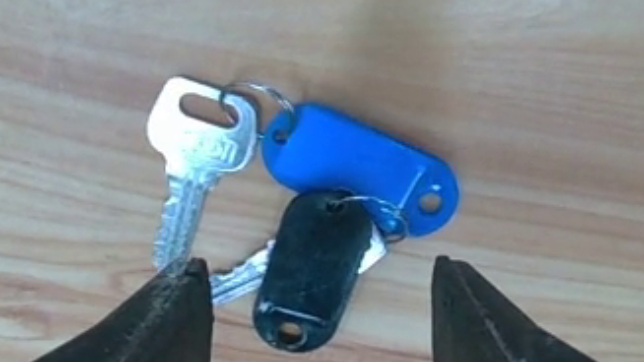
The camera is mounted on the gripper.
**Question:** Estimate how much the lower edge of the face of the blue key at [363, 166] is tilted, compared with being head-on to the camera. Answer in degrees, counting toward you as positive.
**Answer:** -19

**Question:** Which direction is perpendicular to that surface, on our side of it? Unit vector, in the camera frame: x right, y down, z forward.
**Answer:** (-0.03, 0.34, -0.94)

